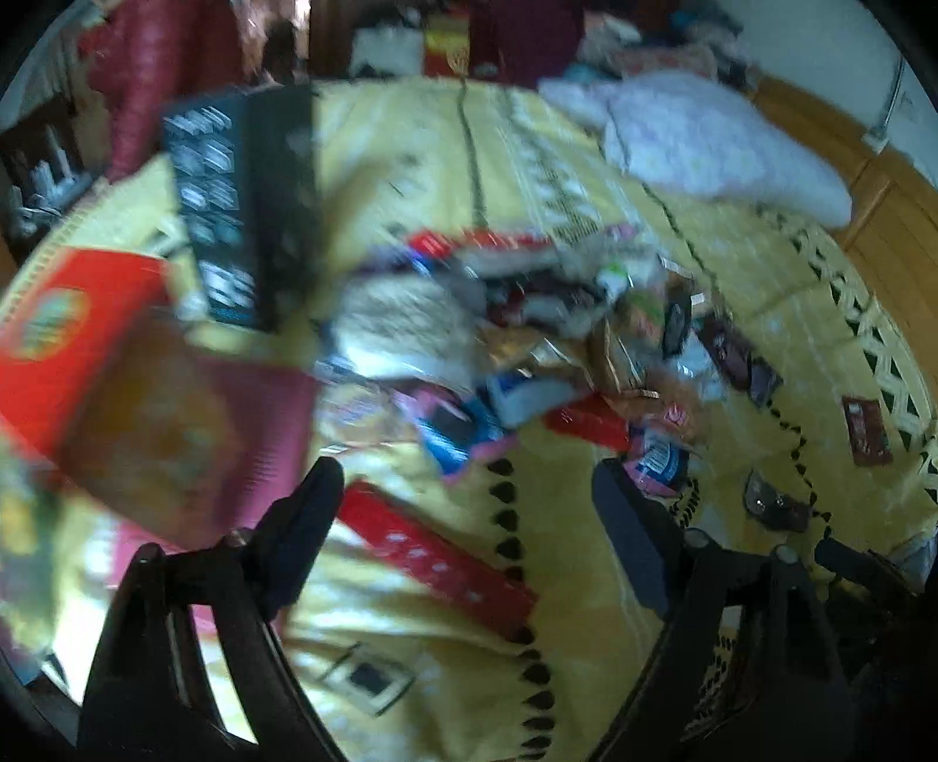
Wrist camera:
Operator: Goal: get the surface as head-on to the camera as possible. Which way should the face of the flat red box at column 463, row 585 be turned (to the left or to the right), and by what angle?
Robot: turn it left by 10°
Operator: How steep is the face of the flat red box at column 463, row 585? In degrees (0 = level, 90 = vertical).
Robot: 2°
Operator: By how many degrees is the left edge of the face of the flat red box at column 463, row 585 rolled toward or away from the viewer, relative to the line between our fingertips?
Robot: toward by 9°
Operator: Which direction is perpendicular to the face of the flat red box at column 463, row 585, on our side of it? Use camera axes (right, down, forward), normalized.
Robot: [0.18, -0.56, -0.81]
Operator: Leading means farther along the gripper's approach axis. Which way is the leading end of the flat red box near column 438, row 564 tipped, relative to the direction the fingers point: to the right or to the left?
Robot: left
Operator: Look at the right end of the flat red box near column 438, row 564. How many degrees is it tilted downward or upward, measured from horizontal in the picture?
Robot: down by 35°
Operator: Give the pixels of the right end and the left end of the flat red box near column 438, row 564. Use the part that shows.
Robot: column 539, row 627 and column 344, row 491
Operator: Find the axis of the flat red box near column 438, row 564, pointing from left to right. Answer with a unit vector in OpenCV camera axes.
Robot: [0.82, 0.54, -0.21]
